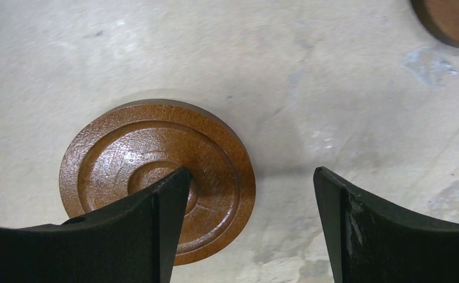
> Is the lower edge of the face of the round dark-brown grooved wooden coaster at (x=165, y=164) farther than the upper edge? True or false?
true
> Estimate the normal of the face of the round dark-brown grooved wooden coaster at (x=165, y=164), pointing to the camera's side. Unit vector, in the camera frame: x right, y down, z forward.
x=0.02, y=0.31, z=-0.95
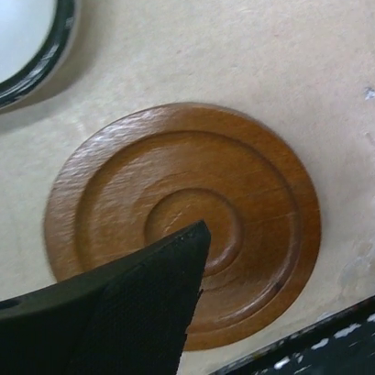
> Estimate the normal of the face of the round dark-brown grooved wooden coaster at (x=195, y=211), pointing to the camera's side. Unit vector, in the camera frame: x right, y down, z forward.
x=-0.13, y=0.27, z=-0.95
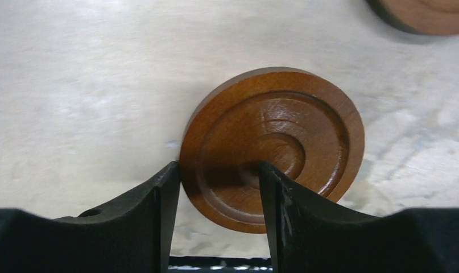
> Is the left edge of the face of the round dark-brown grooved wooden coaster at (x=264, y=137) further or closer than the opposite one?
closer
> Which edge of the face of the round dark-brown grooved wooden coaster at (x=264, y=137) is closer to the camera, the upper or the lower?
the upper edge
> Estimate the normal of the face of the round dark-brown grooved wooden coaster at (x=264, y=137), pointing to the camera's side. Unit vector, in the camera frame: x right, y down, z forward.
x=0.09, y=0.44, z=-0.89
